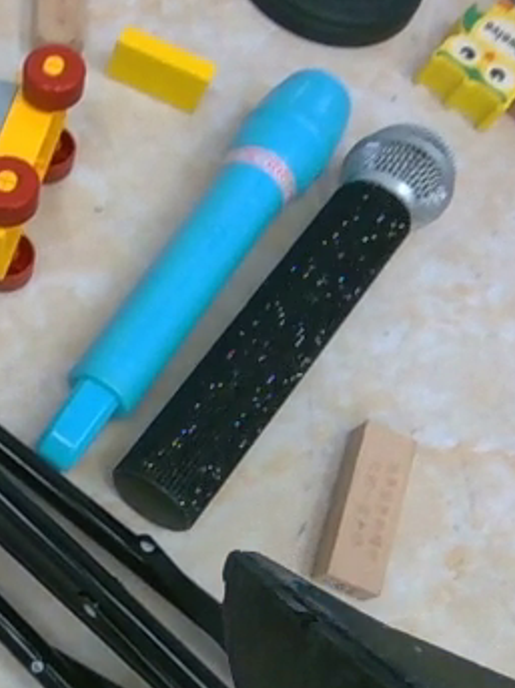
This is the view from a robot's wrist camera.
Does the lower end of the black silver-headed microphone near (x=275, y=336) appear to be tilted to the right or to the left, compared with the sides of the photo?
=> To the left.
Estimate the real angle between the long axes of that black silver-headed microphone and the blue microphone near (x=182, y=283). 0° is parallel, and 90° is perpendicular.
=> 2 degrees.
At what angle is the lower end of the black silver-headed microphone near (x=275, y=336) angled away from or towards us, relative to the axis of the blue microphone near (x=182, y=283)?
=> Towards us by 1 degree.
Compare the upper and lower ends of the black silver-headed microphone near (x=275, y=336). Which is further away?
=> The upper end.
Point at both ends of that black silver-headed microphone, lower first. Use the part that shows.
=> (x=143, y=515) and (x=427, y=129)
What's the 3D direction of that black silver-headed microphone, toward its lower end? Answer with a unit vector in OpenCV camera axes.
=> x=-0.49, y=0.69, z=-0.53
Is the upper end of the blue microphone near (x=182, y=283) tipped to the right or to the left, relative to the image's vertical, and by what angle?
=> To the right by 36 degrees.
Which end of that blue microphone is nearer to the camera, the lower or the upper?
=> The lower end.
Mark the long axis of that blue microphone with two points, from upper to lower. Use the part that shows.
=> (x=333, y=76) and (x=52, y=464)
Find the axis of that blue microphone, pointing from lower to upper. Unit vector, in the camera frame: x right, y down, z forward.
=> x=0.46, y=-0.72, z=0.52
